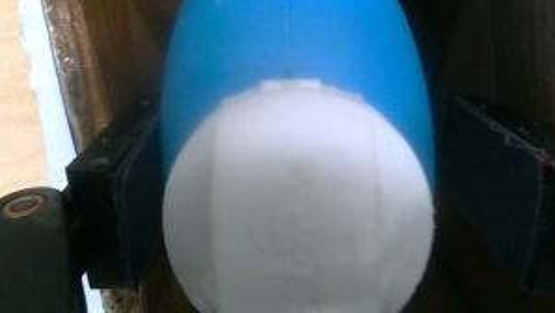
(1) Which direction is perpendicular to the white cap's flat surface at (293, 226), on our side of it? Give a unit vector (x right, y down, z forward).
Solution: [-0.02, 0.21, -0.98]
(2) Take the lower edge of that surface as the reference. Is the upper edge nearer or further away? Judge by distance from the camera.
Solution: Nearer.
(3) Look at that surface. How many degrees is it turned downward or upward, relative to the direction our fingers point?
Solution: Upward by 15°.
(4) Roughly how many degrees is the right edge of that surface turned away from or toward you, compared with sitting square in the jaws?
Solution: Toward me by 2°.
